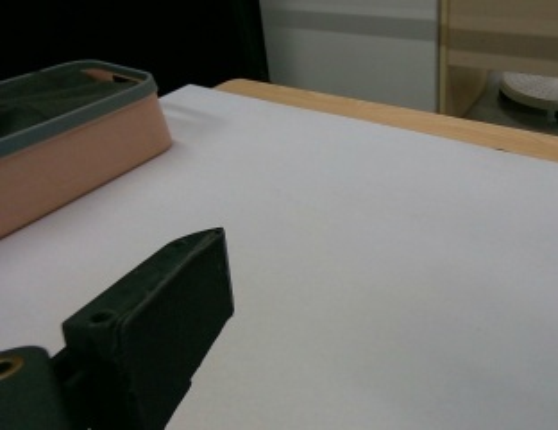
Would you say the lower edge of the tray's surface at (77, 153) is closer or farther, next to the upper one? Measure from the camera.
farther

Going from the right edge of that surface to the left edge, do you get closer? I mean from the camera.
yes

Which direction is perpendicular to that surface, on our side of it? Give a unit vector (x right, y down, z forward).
(0.74, 0.38, -0.55)

